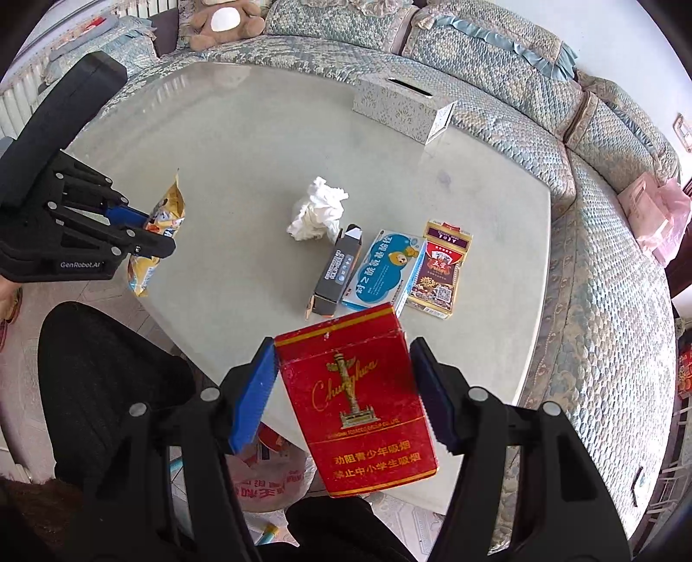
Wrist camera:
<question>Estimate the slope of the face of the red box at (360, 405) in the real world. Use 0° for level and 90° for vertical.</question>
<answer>20°</answer>
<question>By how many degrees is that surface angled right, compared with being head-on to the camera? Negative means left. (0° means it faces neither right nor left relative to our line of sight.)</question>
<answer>-3</answer>
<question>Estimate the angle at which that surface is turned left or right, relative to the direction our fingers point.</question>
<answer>Left by 7°</answer>
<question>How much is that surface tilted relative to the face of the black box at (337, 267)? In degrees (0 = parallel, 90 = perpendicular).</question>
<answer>21°</answer>
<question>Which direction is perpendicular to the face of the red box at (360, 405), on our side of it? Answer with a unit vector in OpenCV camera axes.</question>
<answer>(-0.11, -0.17, -0.98)</answer>
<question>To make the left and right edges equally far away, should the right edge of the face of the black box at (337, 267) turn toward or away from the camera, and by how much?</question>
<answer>Turn it toward the camera by 8°</answer>
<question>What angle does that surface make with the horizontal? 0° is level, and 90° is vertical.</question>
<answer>3°</answer>
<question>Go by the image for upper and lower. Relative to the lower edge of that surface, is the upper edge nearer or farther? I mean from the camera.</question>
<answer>Farther</answer>
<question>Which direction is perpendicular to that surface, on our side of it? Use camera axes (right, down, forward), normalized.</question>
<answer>(0.14, -0.42, -0.90)</answer>
